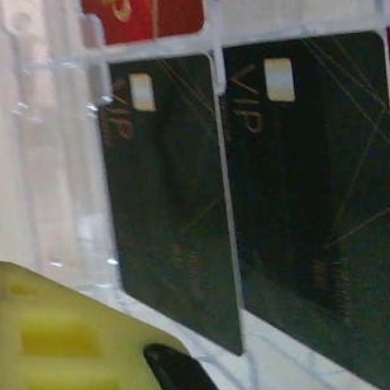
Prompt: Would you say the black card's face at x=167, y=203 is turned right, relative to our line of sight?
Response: No.

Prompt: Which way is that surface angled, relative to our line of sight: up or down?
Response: Down.

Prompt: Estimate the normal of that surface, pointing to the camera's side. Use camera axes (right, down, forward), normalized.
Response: (-0.74, 0.27, -0.61)

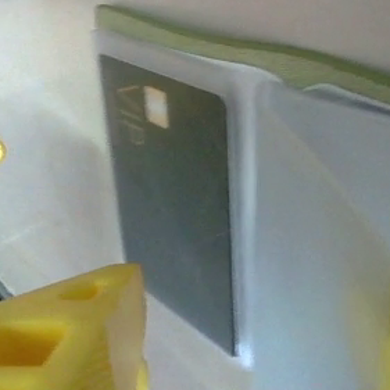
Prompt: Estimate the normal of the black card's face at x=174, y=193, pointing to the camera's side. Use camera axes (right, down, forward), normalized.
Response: (-0.74, 0.41, -0.54)

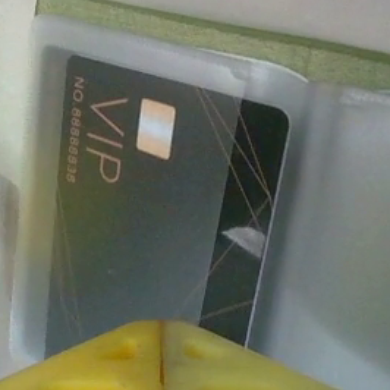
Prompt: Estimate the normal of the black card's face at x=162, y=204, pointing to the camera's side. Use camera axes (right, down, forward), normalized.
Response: (-0.56, 0.22, -0.80)

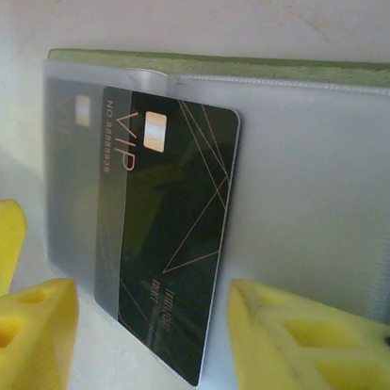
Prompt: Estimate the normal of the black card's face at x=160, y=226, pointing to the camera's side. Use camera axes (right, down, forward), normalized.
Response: (-0.62, 0.21, -0.76)

